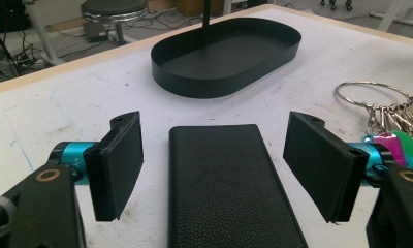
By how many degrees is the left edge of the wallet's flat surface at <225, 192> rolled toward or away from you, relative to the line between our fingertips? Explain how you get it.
Normal (right, down, forward): (0.05, -0.75, -0.66)
Line between the fingertips: (1.00, 0.00, 0.05)
Result: toward by 1°

